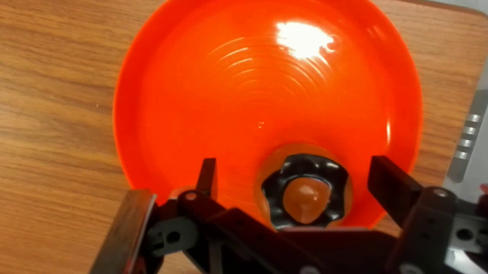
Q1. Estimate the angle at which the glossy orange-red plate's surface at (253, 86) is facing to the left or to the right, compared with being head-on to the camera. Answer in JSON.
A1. {"direction": "left", "degrees": 2}

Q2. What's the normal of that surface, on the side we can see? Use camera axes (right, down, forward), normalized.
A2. [-0.06, 0.15, -0.99]

